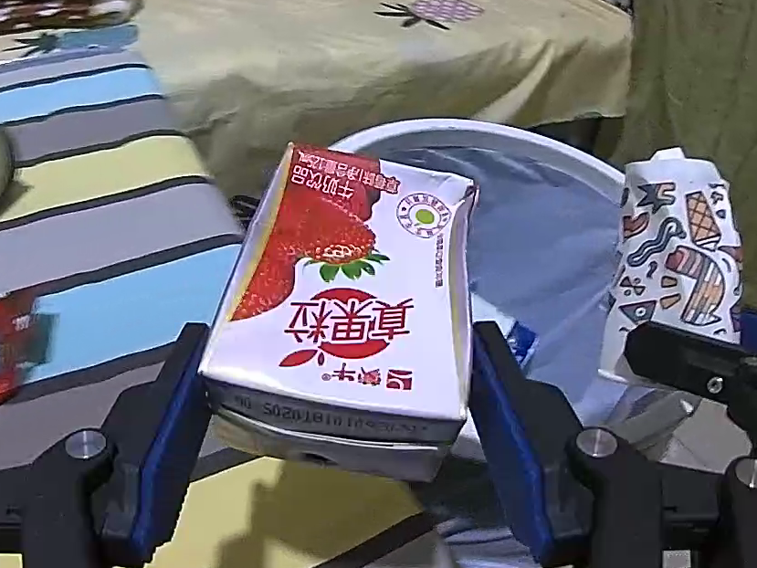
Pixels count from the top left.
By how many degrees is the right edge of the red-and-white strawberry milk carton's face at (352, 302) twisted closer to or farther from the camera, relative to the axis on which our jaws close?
farther by 5°
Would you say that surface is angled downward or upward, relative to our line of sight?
up
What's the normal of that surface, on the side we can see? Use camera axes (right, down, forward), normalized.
x=0.14, y=-0.64, z=-0.76
